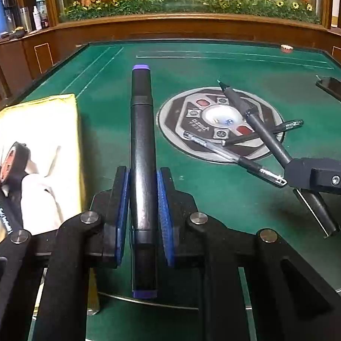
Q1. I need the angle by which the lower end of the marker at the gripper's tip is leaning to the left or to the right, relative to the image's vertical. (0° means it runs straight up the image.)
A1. 1 deg right

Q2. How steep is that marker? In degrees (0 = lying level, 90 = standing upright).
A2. 22 deg

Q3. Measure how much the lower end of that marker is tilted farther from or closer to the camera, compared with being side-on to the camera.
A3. 24 deg closer

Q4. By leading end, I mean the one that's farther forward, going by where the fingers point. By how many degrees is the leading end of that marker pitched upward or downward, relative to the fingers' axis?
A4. 39 deg up

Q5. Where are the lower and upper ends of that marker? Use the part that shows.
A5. (145, 298) and (141, 65)

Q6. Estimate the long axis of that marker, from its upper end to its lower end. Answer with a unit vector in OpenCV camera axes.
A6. (0.07, 0.93, -0.36)

